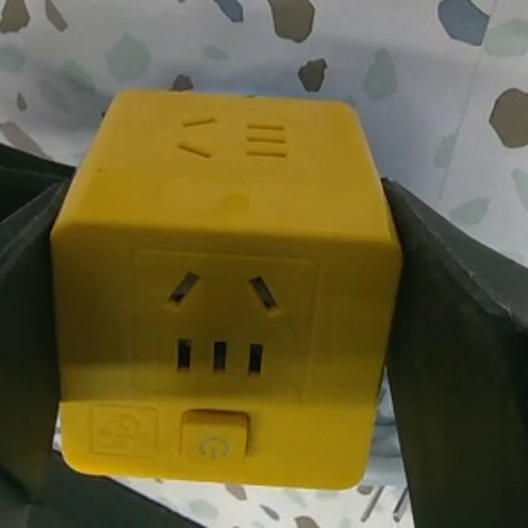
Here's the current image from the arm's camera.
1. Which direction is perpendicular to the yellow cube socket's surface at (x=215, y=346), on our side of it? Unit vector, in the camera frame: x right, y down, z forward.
(0.03, 0.53, -0.85)
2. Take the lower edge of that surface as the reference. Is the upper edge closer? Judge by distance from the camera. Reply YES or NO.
YES
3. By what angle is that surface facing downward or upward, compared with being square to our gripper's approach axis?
Upward by 30°.
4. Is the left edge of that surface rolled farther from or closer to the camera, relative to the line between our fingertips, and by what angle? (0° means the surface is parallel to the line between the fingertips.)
0°.
